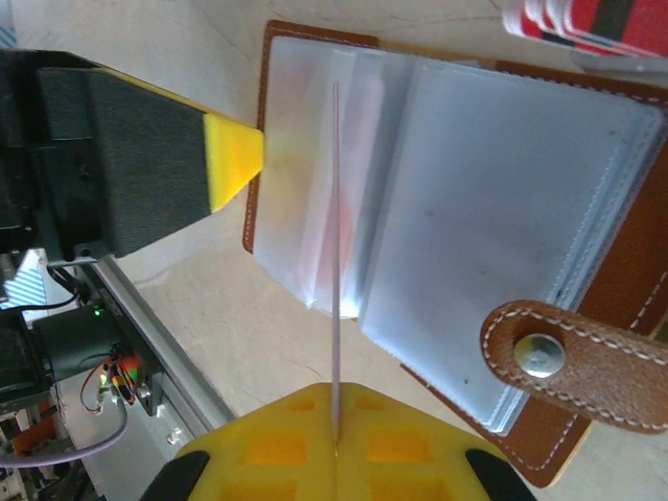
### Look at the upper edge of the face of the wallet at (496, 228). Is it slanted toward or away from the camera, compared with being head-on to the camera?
toward the camera

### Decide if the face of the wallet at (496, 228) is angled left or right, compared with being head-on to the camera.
left

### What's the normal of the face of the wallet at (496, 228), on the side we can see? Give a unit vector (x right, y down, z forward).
(-0.70, 0.22, -0.68)

